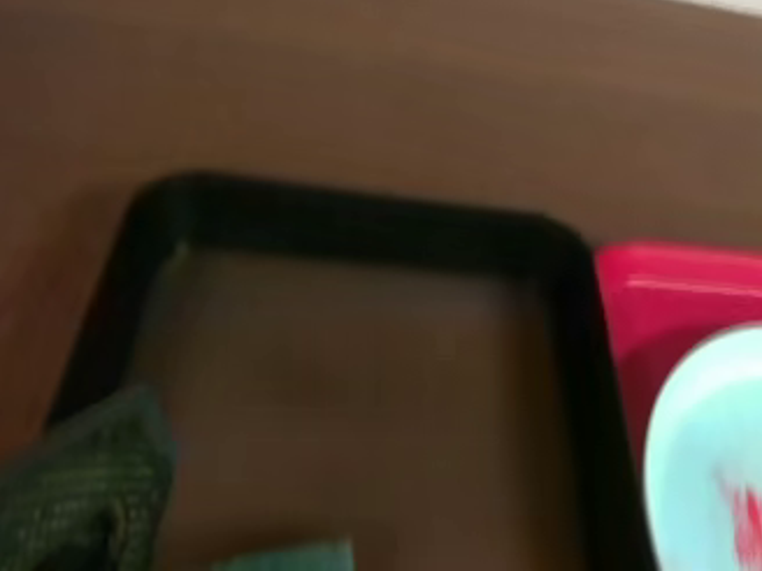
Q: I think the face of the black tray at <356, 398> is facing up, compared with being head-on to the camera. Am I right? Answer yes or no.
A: yes
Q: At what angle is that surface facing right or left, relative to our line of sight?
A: right by 7 deg
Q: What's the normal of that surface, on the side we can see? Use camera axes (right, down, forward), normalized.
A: x=0.13, y=-0.60, z=-0.79
